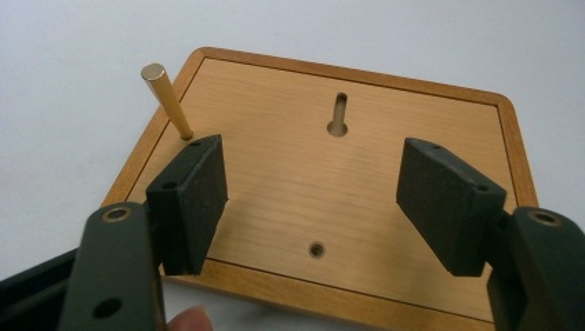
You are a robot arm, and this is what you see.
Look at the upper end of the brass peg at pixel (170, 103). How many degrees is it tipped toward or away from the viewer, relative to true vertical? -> 8° toward
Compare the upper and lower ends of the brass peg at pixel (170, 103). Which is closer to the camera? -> upper
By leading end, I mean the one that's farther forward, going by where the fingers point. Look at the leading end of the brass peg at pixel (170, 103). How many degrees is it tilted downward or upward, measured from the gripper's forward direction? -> 42° down
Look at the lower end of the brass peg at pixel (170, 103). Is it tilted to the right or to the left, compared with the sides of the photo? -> right
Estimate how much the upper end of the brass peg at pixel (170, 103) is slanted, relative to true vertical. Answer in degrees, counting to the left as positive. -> 3
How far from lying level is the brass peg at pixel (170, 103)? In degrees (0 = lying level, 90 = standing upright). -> 82°
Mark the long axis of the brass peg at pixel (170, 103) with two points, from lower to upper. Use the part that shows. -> (189, 140) and (149, 64)
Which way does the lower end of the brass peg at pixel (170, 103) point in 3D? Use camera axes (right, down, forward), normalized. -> [-0.05, 0.41, 0.91]
